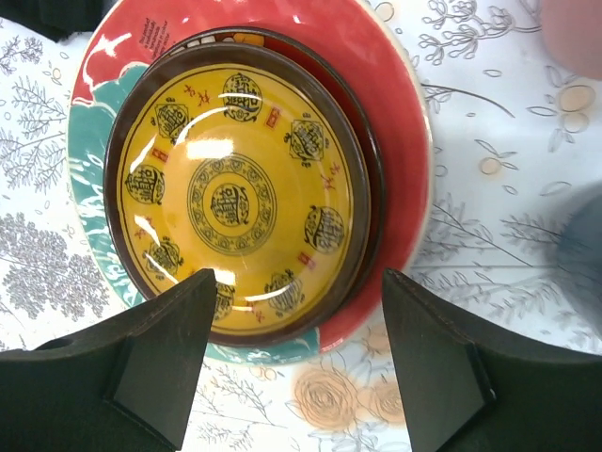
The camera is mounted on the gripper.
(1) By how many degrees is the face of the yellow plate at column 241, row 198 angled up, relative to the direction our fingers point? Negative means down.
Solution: 38
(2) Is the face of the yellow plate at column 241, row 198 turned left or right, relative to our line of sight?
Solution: left
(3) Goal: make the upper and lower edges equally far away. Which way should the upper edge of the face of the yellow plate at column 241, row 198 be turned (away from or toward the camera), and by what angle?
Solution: turn it 8° away from the camera
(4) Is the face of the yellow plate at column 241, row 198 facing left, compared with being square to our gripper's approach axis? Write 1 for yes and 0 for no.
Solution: 1
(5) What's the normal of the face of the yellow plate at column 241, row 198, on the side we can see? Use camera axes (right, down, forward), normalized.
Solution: (-0.36, 0.18, -0.92)
